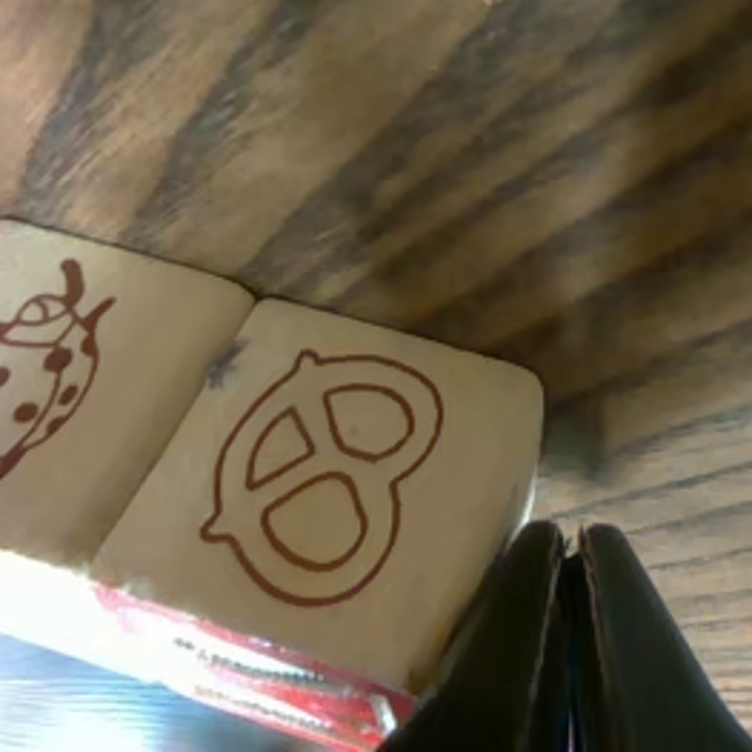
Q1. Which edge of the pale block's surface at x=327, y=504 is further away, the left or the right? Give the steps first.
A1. Normal (right, down, forward): [-0.11, -0.41, -0.90]
Result: left

